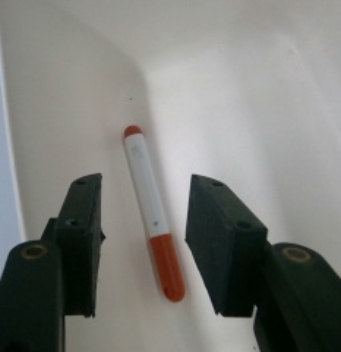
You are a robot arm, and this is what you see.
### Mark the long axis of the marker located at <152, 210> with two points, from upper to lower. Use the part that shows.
<129, 126> and <176, 301>

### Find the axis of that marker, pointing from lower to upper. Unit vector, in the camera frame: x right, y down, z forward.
x=-0.27, y=-0.95, z=0.17

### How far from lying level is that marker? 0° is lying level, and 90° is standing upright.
1°

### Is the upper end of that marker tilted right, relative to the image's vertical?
no

